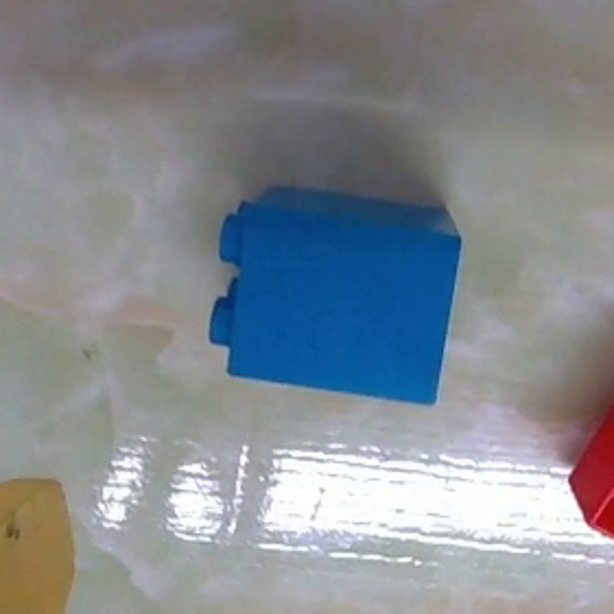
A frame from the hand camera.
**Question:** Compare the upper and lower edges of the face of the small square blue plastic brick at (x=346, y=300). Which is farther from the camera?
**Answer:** lower

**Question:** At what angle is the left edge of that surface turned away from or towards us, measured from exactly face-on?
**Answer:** away by 2 degrees

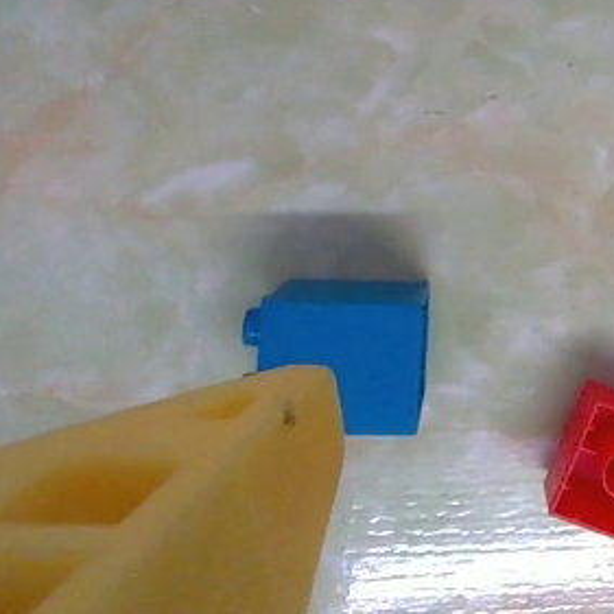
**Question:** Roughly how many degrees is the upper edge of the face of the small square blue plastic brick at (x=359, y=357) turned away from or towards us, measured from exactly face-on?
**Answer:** towards by 13 degrees

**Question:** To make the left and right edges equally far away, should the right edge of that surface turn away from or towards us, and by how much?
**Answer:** turn it away from us by 7 degrees

